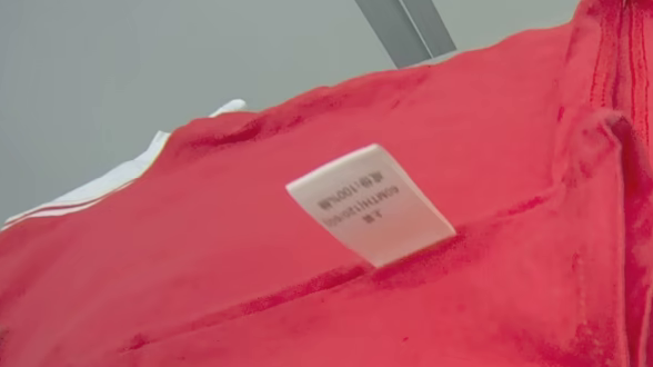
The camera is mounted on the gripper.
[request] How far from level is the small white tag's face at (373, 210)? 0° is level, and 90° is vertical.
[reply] 80°
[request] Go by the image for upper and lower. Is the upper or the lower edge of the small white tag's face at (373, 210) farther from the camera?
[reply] The lower edge
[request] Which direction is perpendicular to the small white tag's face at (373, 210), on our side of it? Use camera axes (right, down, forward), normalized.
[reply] x=0.07, y=0.63, z=-0.77
